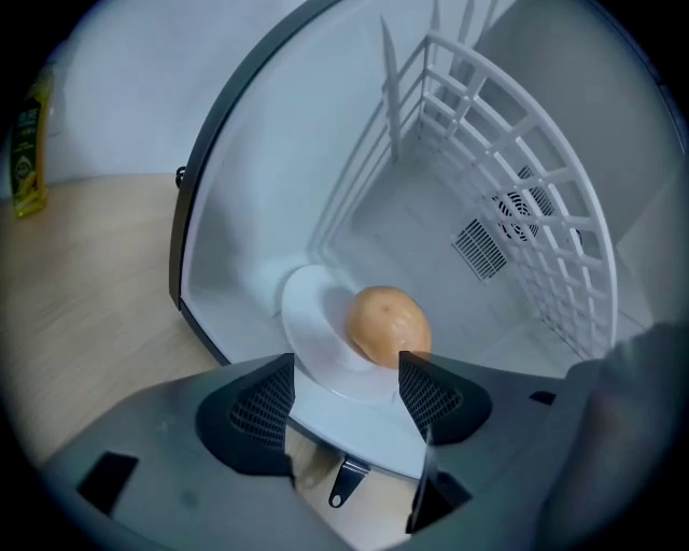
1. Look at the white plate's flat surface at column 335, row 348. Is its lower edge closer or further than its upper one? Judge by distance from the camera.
Closer
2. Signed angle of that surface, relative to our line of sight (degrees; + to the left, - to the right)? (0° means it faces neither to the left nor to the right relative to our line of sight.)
-39
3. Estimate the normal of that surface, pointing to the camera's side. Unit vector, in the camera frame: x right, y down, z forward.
(0.63, -0.61, -0.48)
